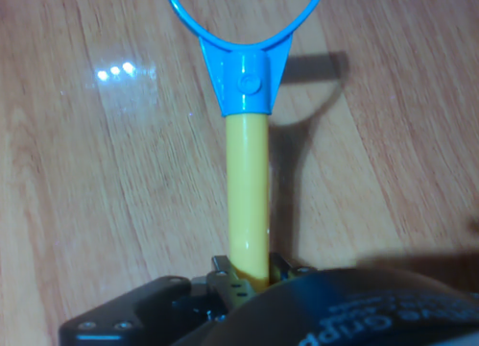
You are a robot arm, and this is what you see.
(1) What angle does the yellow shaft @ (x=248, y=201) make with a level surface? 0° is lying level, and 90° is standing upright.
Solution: 17°.
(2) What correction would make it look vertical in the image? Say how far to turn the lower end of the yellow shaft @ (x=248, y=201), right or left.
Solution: 0°.
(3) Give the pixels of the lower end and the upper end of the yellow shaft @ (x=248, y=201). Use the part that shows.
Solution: (x=248, y=291) and (x=248, y=114)
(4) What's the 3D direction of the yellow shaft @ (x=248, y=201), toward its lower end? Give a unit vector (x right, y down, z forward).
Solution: (0.00, 1.00, -0.03)
